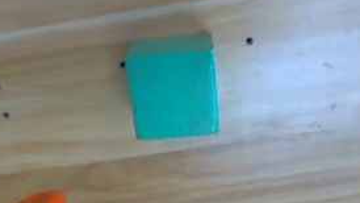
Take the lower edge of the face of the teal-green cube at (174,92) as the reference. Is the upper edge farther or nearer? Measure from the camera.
Nearer.
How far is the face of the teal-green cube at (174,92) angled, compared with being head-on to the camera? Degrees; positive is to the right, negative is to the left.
-3
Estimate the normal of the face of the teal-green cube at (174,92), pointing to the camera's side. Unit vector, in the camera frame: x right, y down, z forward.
[-0.04, 0.26, -0.97]
